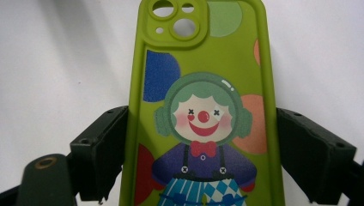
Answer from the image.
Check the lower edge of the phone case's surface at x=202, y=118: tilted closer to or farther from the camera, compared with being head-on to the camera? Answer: Closer to the camera.
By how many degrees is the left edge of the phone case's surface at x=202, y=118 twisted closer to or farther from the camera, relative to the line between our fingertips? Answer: 1 degree farther from the camera.
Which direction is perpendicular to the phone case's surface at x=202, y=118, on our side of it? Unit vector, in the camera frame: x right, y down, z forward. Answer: (-0.01, -0.24, -0.97)
